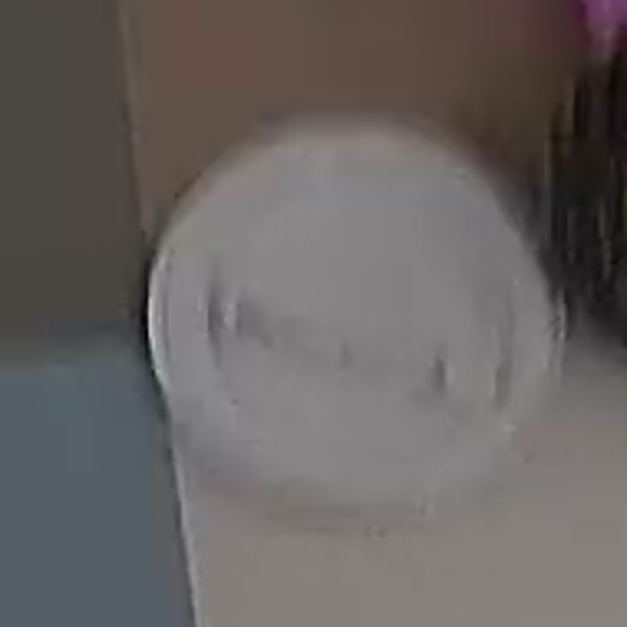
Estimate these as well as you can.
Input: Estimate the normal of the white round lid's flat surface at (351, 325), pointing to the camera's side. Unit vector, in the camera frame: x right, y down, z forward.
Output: [0.30, -0.01, -0.95]
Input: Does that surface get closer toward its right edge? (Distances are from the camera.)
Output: no
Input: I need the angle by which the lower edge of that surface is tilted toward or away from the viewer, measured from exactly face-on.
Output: 0°
